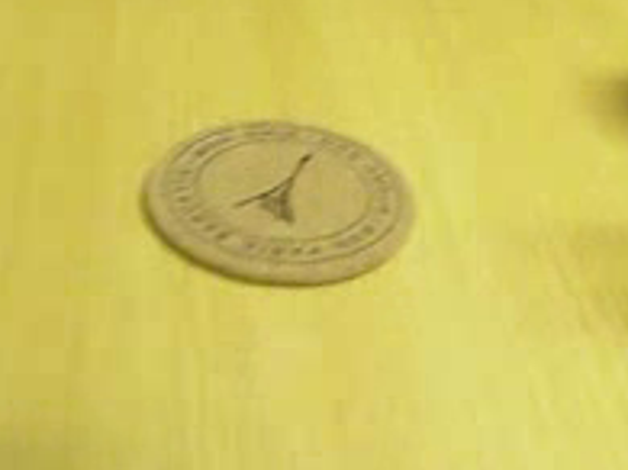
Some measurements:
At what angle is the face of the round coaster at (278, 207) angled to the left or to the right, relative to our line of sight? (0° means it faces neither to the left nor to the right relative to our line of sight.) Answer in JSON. {"direction": "right", "degrees": 9}
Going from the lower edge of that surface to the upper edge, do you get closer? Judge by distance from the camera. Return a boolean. False
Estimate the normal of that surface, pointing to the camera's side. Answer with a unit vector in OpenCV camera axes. [0.12, -0.75, -0.65]
